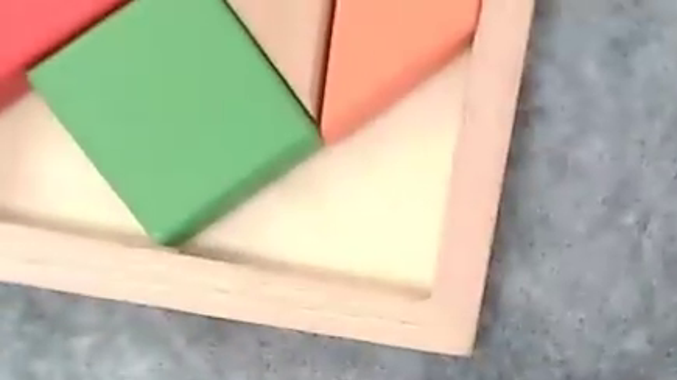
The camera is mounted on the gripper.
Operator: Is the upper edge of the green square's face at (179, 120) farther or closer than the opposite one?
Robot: farther
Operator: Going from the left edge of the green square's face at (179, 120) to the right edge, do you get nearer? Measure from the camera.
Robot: yep
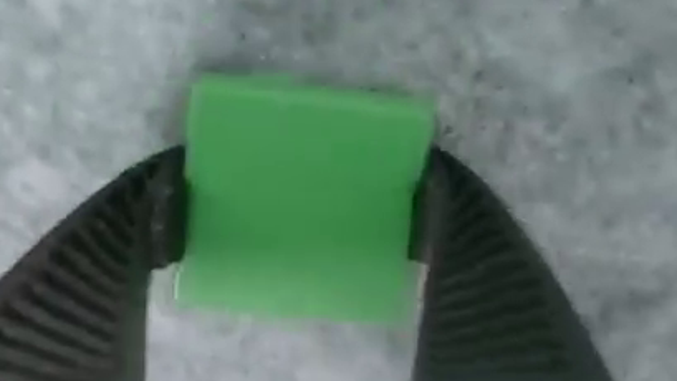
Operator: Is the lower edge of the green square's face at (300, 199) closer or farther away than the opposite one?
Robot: farther away
